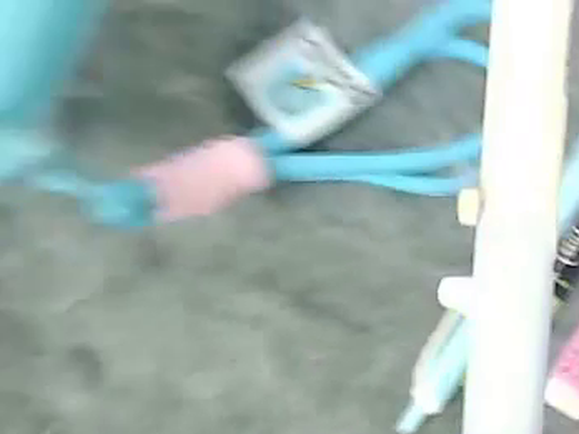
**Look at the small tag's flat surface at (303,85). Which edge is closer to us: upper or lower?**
the lower edge

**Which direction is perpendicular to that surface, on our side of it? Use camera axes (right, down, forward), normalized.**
x=-0.18, y=-0.21, z=-0.96

